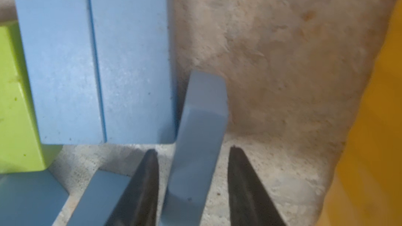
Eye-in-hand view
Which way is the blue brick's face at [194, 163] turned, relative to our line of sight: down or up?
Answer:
Down
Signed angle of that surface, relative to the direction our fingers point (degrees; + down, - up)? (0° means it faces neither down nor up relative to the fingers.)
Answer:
-14
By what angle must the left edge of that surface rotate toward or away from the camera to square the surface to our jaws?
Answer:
Turn it toward the camera by 2 degrees
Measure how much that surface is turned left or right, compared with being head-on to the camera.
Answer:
Left by 4 degrees
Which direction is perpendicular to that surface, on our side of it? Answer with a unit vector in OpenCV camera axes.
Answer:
(-0.02, 0.53, -0.85)
